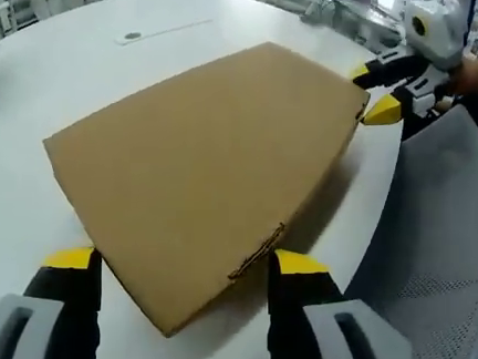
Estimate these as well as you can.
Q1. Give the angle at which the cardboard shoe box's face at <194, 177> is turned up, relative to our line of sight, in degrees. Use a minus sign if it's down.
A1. 35

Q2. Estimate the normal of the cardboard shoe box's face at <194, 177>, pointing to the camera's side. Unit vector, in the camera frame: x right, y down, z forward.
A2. [0.18, -0.56, -0.81]

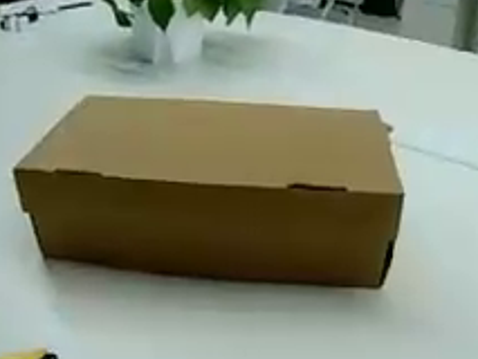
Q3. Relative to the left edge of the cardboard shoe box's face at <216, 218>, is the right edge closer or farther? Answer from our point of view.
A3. Closer.

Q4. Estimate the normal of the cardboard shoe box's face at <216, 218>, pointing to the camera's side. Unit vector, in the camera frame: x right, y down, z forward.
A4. [-0.14, 0.54, -0.83]

